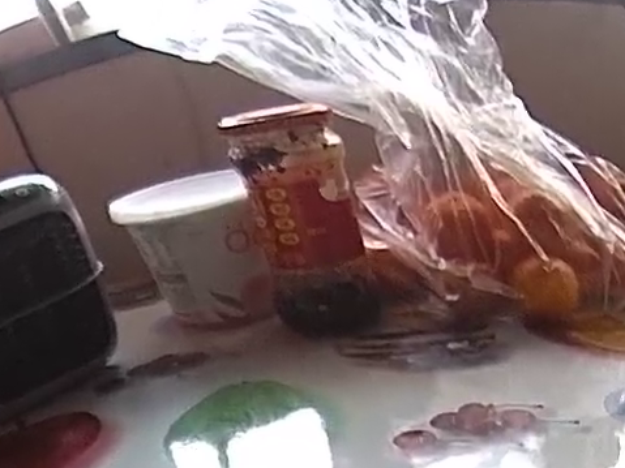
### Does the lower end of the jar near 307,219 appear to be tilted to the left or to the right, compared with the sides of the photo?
right

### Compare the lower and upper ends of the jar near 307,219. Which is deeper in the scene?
lower

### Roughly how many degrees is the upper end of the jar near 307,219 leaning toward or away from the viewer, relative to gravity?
1 deg away

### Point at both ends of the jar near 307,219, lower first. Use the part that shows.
332,335 and 275,107

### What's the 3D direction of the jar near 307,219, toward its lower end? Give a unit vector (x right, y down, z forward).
(0.17, 0.96, 0.23)

